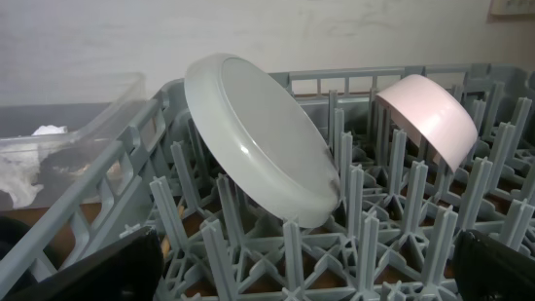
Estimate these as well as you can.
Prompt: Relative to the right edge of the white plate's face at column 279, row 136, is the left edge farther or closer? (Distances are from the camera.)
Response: Closer.

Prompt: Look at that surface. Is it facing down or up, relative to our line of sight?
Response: Up.

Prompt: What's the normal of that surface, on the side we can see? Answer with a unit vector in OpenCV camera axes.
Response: (0.72, -0.54, -0.43)

